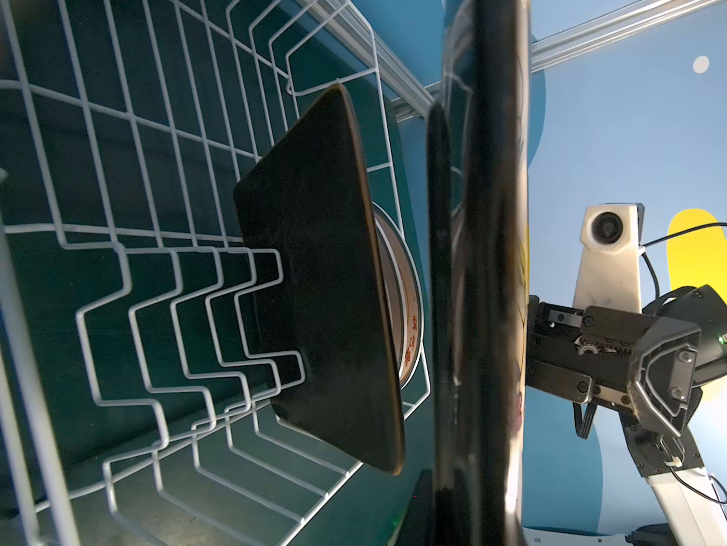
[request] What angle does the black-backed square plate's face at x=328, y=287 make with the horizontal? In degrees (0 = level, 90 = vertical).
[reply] 67°
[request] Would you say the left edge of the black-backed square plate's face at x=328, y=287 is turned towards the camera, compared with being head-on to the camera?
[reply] no
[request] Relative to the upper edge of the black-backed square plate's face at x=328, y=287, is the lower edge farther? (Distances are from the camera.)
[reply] yes
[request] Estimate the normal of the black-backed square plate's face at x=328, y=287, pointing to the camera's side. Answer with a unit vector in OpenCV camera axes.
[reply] x=-0.84, y=0.12, z=-0.52
